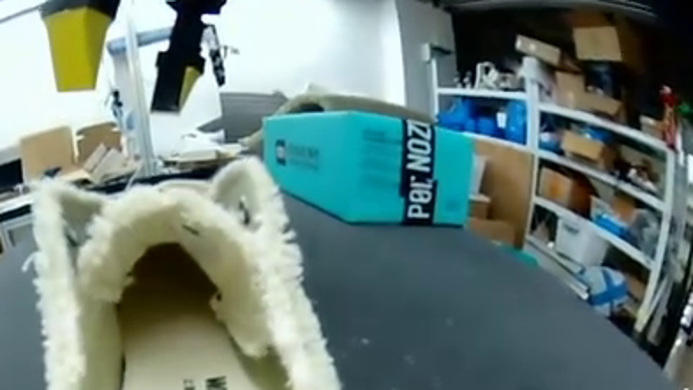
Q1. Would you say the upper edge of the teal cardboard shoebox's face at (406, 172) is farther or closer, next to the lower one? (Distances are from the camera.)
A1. Closer

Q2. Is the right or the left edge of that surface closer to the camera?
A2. Left

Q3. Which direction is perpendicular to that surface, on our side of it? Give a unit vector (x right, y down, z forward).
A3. x=0.48, y=0.18, z=-0.86

